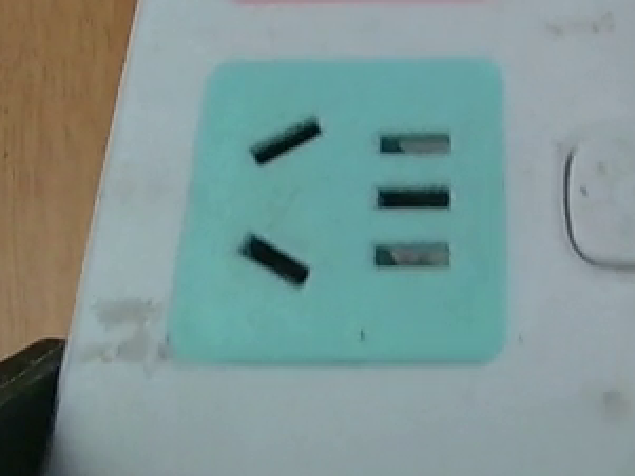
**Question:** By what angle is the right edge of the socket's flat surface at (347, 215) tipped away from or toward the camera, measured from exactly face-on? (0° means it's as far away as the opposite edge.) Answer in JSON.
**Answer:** {"direction": "toward", "degrees": 10}

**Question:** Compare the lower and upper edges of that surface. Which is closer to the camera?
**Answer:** the lower edge

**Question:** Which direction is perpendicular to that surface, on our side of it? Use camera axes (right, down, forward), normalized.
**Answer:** [-0.20, -0.28, -0.94]

